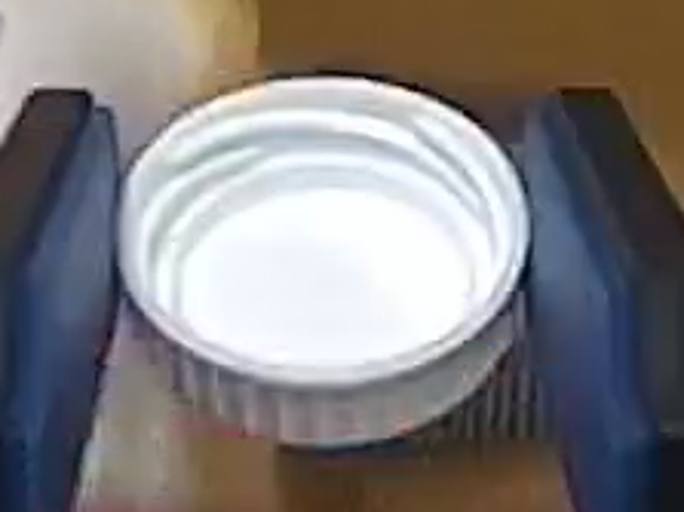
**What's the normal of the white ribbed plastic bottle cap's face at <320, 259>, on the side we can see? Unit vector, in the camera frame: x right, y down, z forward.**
(-0.08, -0.50, -0.86)

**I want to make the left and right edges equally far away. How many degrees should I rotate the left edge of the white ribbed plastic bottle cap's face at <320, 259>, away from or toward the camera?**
Turn it toward the camera by 5 deg

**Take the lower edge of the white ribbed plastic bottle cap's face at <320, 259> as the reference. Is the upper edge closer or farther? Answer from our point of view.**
Farther

